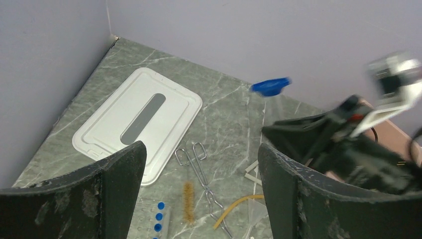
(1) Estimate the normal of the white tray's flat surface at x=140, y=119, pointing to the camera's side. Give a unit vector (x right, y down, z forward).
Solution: x=0.24, y=-0.47, z=-0.85
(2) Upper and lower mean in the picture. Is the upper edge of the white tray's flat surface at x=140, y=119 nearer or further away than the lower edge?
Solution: Further away.
